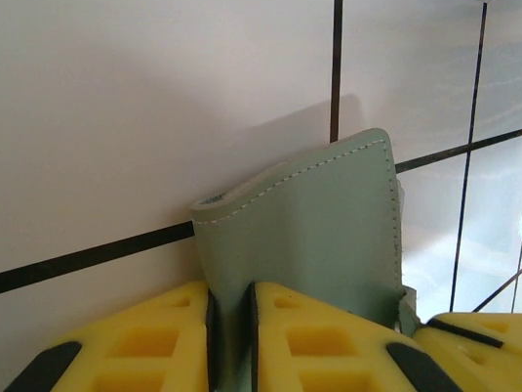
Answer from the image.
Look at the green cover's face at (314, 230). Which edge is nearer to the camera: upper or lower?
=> Upper
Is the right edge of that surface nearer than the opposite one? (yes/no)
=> No
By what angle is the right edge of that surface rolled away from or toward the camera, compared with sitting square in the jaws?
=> Away by 34 degrees
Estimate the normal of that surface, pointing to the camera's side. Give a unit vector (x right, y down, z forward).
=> (0.62, 0.19, -0.76)
